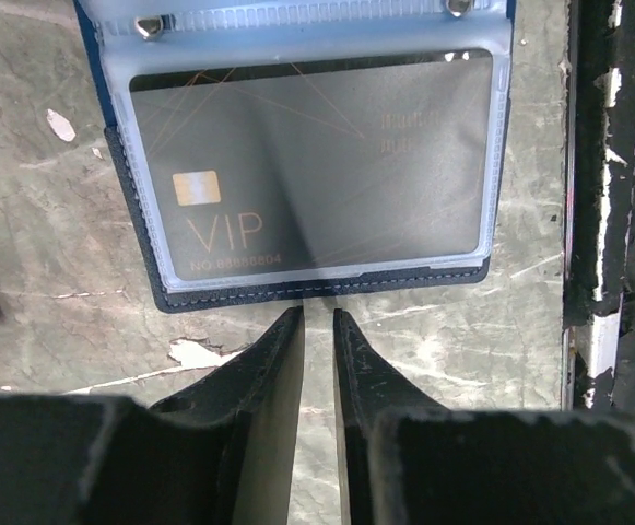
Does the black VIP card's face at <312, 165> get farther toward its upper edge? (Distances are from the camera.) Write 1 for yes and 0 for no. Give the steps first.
Normal (right, down, forward): (0.05, 0.45, -0.89)
Result: 0
